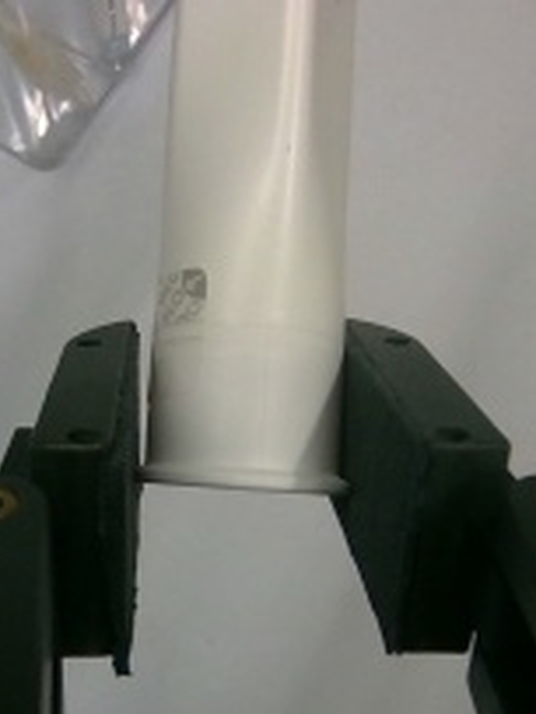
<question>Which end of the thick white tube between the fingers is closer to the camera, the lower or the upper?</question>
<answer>Lower.</answer>
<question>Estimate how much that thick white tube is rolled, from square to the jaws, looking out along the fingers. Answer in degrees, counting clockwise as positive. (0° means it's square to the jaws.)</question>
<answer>3</answer>
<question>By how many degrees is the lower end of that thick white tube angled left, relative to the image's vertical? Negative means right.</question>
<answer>2</answer>
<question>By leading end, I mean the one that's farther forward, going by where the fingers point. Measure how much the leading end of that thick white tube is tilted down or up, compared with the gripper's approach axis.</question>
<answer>Up by 66°.</answer>
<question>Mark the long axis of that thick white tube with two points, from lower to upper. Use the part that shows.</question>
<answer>243,487 and 262,1</answer>
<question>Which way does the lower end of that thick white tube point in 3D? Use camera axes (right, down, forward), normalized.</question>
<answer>(-0.03, 0.98, -0.20)</answer>
